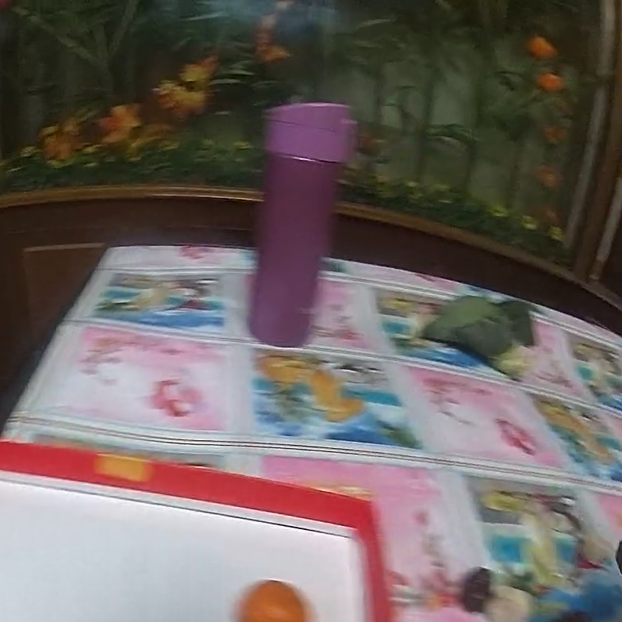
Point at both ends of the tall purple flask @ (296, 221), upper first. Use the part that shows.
(312, 99) and (276, 346)
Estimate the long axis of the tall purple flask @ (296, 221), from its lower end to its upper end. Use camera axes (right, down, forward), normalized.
[0.19, -0.89, -0.41]
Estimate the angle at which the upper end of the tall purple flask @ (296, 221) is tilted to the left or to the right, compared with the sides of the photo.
Right by 8°.
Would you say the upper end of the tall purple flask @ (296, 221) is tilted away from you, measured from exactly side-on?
No.
